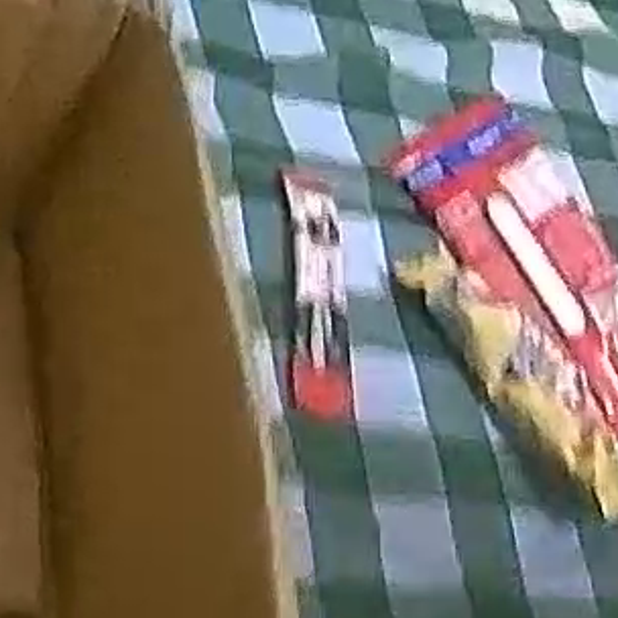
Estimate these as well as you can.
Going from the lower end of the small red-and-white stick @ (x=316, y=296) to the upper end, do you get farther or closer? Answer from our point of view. farther
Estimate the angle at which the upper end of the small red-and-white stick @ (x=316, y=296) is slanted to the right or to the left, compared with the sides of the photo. to the left by 2 degrees
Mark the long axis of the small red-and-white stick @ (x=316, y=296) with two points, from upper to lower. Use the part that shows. (x=310, y=170) and (x=318, y=422)
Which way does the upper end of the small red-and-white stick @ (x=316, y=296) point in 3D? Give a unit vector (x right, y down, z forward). [-0.01, -0.81, 0.59]
